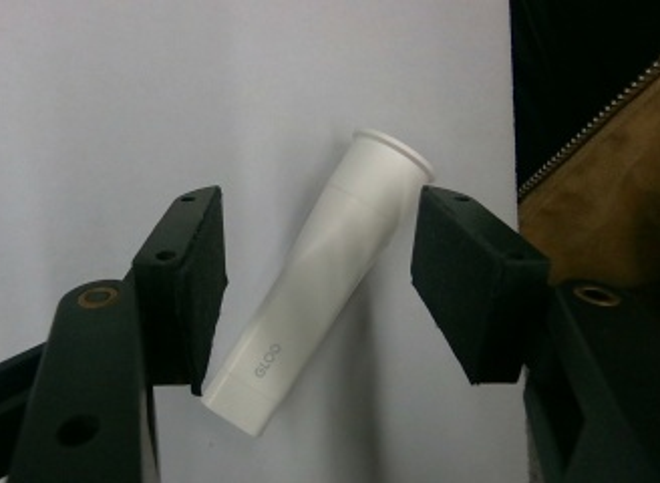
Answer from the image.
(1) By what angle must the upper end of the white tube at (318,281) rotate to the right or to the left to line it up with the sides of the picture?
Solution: turn it 32 deg to the left
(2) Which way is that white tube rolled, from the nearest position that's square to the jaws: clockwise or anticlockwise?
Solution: clockwise
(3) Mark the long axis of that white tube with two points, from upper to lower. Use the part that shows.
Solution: (402,144) and (231,421)
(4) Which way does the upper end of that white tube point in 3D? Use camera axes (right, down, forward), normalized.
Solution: (0.52, -0.85, -0.01)
